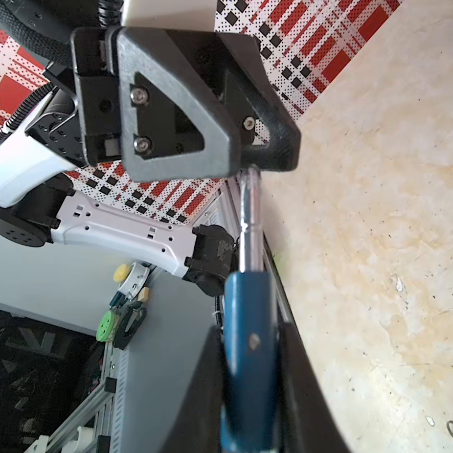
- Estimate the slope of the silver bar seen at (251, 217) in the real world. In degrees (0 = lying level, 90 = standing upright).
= 7°.
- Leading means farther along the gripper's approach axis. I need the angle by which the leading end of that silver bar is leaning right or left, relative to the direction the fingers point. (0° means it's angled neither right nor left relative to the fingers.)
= 1° left.
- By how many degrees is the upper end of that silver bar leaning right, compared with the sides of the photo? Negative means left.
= -2
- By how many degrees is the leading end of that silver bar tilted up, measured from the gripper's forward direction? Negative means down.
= 27
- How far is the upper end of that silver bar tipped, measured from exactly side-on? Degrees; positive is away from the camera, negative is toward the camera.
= 28
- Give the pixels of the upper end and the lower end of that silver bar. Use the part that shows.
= (249, 165) and (253, 272)
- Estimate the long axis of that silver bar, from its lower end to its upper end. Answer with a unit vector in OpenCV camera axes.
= (0.01, -0.90, 0.44)
